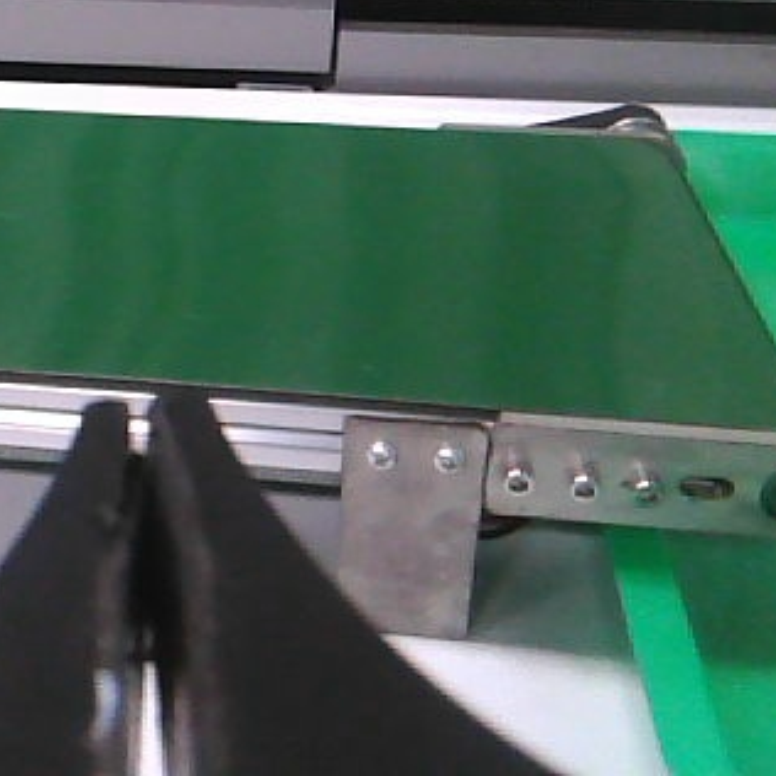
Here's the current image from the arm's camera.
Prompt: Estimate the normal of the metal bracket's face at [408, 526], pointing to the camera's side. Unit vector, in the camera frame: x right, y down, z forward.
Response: (0.02, 0.60, -0.80)

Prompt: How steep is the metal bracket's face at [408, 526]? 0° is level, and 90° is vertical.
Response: 87°

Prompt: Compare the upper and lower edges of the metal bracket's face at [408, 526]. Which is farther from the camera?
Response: the lower edge

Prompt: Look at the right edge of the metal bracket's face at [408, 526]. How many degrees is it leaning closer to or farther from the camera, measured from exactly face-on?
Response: farther from the camera by 2°

